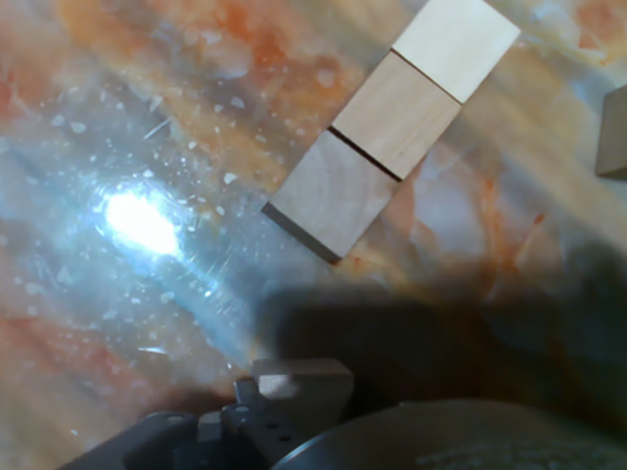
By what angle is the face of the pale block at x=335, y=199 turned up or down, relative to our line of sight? up by 6 deg
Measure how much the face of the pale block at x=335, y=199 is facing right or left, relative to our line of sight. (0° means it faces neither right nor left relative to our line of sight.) right by 11 deg
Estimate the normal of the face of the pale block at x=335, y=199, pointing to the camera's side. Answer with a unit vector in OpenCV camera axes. x=0.16, y=-0.04, z=-0.99
